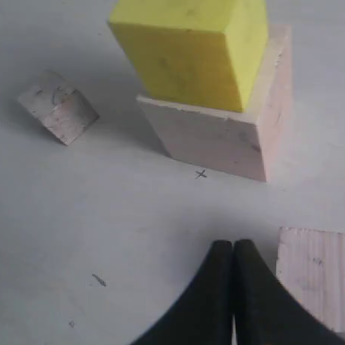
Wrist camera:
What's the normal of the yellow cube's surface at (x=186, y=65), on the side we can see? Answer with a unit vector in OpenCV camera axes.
(-0.35, 0.88, -0.33)
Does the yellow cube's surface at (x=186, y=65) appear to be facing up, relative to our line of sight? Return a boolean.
False
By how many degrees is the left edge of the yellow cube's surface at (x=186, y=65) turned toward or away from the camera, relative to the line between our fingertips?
17 degrees away from the camera
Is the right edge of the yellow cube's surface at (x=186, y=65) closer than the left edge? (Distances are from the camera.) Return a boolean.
True
